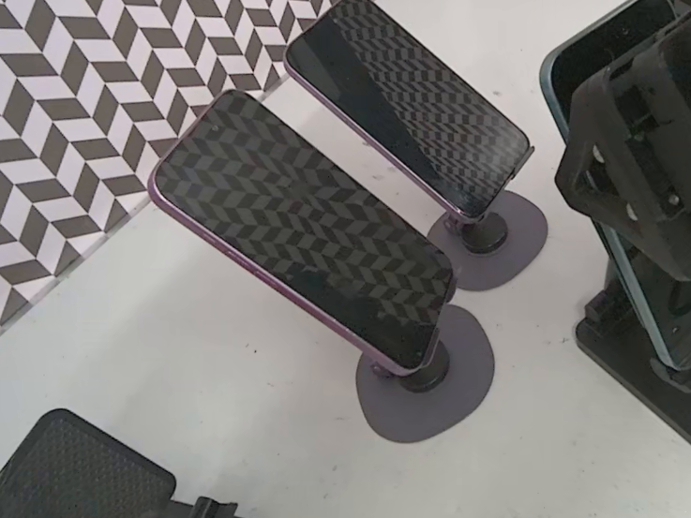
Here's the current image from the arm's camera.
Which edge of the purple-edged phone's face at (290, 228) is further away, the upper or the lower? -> Upper
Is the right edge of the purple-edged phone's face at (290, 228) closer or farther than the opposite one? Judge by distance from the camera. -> Farther
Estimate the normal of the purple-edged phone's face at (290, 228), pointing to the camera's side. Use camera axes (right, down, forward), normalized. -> x=0.46, y=-0.28, z=-0.84
